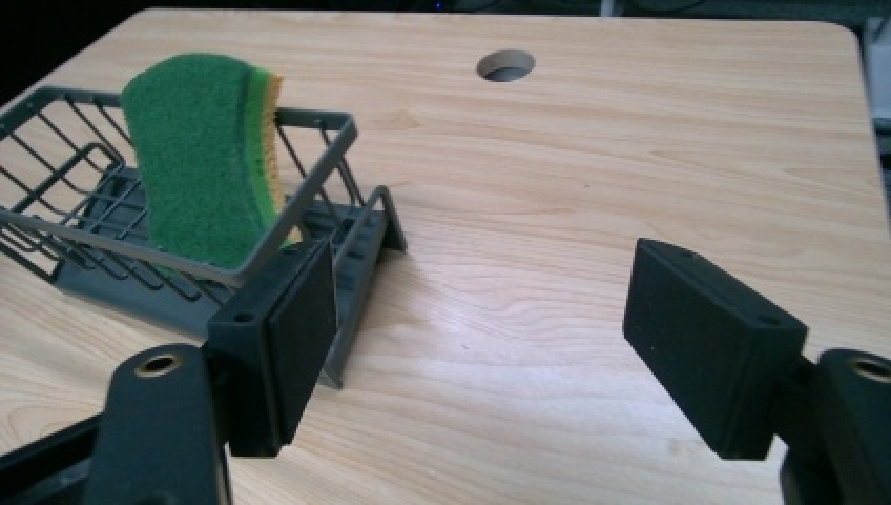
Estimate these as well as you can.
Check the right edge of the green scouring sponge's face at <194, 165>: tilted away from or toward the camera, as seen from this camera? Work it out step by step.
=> Normal (right, down, forward): x=-0.28, y=0.08, z=-0.96
Result: Toward.
